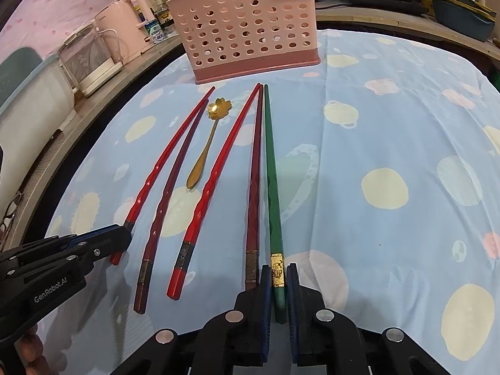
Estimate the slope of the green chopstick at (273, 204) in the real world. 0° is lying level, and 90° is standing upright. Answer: 1 deg
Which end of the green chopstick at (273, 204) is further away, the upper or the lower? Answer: The upper end
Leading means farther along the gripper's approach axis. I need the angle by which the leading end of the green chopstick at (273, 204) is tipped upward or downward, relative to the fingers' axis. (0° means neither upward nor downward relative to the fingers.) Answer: 44 deg upward
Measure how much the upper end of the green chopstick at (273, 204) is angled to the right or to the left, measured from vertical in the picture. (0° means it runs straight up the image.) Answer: 4 deg to the left
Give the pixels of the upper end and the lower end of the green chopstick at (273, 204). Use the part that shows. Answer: (266, 84) and (281, 324)
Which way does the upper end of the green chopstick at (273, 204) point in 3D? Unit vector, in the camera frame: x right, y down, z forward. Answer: (0.01, -0.78, 0.63)
